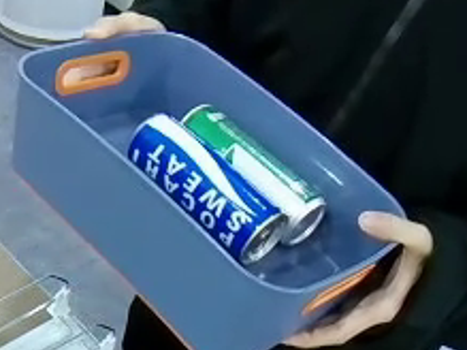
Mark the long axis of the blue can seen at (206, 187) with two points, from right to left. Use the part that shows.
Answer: (272, 248) and (138, 128)
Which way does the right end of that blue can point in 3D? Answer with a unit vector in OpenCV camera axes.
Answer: (0.68, 0.61, -0.40)
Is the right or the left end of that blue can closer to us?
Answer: The right end.
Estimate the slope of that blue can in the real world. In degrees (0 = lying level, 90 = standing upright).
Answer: 0°.
